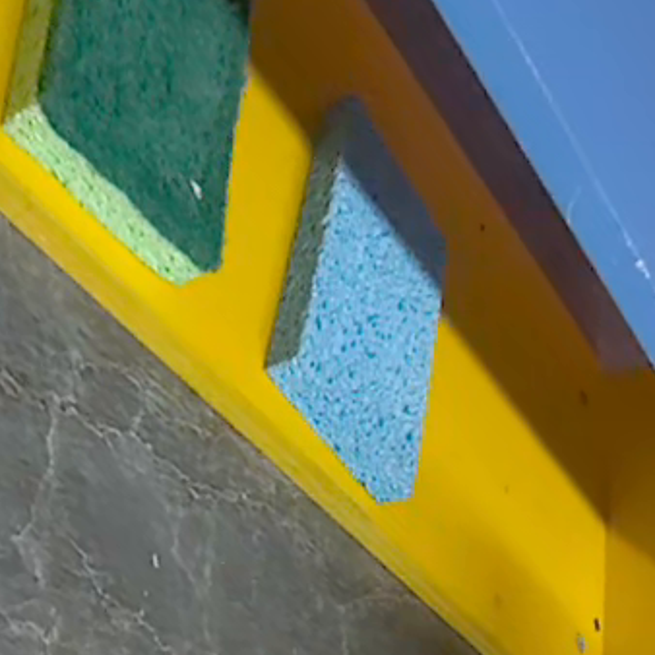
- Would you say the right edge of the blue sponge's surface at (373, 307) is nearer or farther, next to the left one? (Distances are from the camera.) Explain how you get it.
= Normal (right, down, forward): (0.83, -0.24, -0.51)
Result: Farther.
